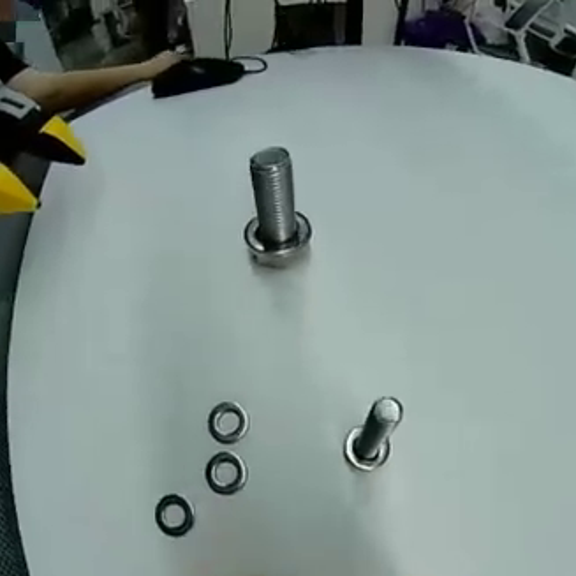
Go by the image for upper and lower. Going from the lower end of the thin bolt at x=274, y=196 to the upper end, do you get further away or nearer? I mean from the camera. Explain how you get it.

Ends: upper x=269, y=148; lower x=280, y=245
Axis, lower to upper (right, down, forward): (-0.07, -0.63, -0.78)
Result: nearer

